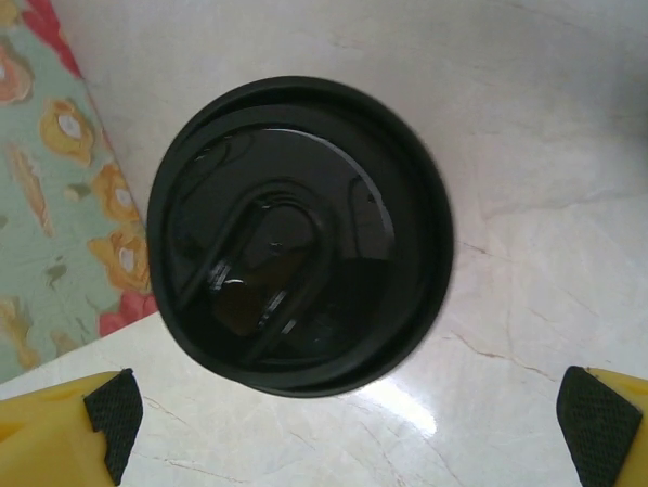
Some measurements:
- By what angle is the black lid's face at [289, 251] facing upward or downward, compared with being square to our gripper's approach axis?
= 20° up
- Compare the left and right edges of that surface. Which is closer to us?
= right
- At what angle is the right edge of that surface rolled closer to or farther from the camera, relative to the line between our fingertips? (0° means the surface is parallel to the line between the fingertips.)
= 11° closer
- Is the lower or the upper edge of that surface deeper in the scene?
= lower
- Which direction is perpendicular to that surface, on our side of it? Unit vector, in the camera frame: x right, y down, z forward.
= x=-0.25, y=0.13, z=-0.96
